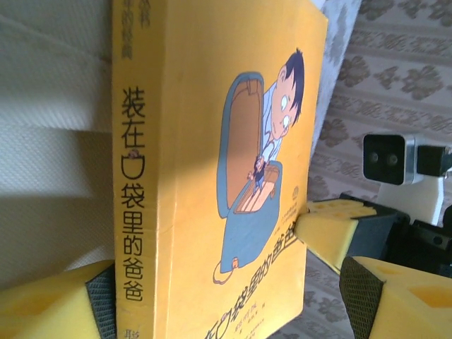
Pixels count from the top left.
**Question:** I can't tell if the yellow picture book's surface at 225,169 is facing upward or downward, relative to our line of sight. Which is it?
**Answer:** Downward.

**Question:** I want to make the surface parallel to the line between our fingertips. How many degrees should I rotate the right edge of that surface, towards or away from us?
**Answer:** Turn it towards us by 58 degrees.

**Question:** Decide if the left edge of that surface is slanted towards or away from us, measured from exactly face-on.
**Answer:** Towards us.

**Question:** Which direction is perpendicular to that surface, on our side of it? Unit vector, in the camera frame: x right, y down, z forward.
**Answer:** x=0.84, y=0.20, z=-0.51

